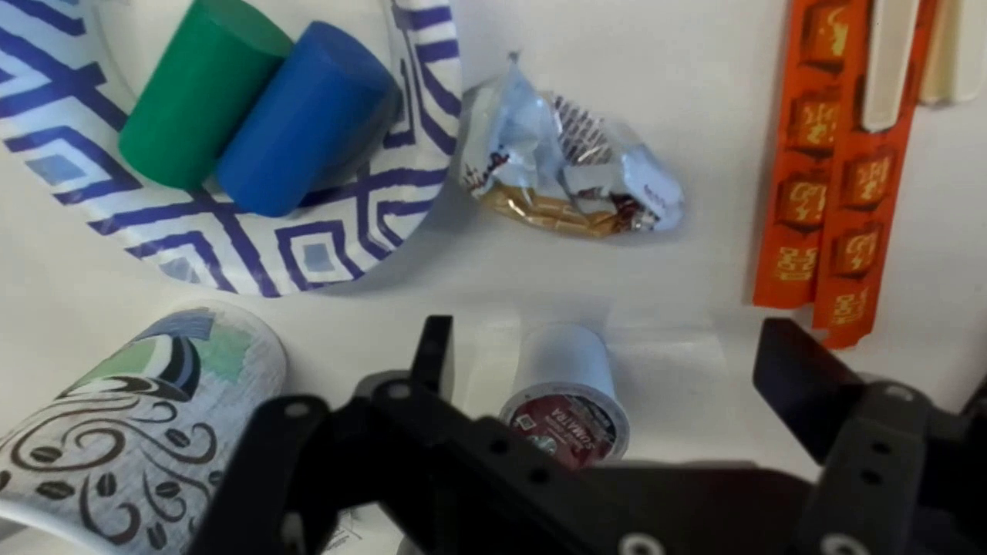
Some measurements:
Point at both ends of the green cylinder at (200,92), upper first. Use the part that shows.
(254,7) and (147,177)
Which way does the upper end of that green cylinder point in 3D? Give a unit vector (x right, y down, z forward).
(0.67, -0.64, -0.37)
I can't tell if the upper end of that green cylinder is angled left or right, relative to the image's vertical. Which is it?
Right.
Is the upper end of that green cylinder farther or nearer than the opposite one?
Nearer.
